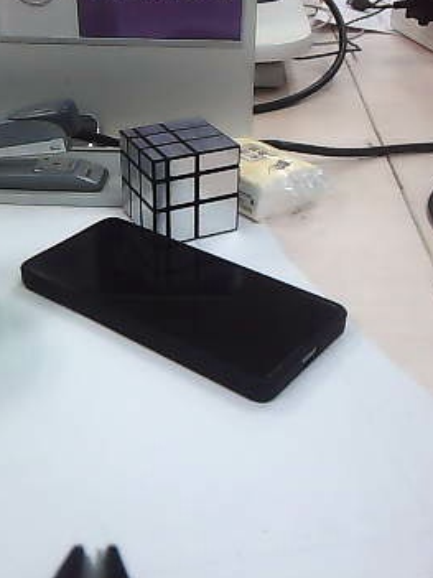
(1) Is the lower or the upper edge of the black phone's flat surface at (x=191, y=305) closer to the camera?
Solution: Lower
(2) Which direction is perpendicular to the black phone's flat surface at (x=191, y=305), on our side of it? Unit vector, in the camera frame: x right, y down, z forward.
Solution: x=0.01, y=-0.83, z=-0.56
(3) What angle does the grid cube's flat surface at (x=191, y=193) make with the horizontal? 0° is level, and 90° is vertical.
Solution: 89°
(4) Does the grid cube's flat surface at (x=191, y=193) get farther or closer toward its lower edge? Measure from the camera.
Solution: Farther
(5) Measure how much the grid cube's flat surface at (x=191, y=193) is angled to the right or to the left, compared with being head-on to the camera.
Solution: 27° right
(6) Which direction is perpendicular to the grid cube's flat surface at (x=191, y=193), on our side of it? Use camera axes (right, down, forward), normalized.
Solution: x=0.44, y=0.49, z=-0.76
